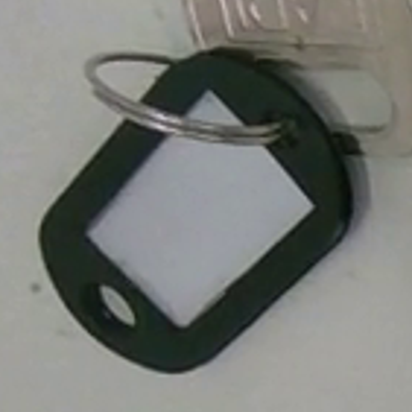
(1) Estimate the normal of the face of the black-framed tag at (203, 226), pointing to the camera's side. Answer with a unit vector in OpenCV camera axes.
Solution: x=-0.63, y=0.39, z=-0.67
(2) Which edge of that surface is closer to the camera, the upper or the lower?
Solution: The upper edge.
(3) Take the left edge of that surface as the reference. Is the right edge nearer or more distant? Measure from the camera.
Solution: Nearer.
